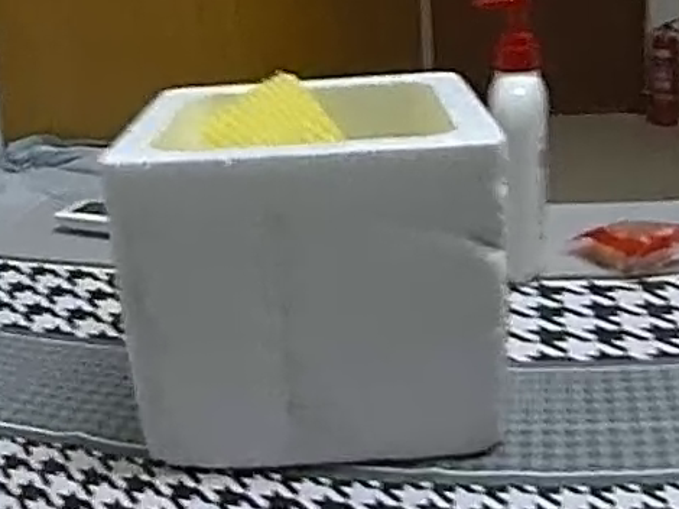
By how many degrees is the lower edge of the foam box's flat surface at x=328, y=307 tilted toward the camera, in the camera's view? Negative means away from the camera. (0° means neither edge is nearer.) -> -25
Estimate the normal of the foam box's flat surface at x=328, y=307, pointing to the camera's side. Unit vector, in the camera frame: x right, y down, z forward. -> x=0.02, y=0.36, z=-0.93
